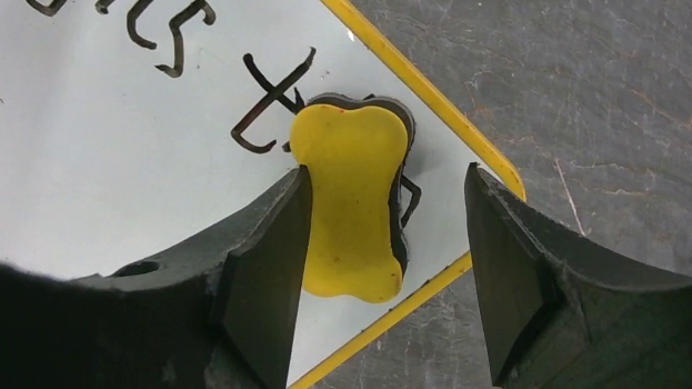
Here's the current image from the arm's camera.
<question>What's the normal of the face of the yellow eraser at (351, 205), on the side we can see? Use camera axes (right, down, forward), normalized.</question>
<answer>(-0.15, 0.45, -0.88)</answer>
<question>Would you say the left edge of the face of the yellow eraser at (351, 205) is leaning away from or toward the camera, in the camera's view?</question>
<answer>Away.</answer>
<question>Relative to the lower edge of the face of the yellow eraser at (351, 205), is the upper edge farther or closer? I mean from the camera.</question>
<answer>Closer.</answer>
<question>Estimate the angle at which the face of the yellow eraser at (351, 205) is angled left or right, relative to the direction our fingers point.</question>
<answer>Left by 4 deg.</answer>
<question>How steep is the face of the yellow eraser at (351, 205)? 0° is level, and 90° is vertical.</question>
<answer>40 deg.</answer>
